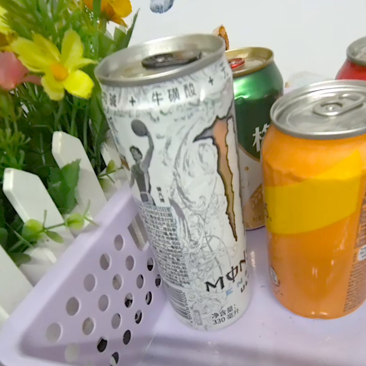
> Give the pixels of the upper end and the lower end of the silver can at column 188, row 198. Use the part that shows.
column 158, row 39 and column 213, row 329
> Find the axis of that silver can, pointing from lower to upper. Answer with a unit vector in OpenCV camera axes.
(-0.18, -0.88, -0.44)
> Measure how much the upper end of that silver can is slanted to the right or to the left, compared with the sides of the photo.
11° to the left.
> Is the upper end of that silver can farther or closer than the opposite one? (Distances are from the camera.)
Closer.
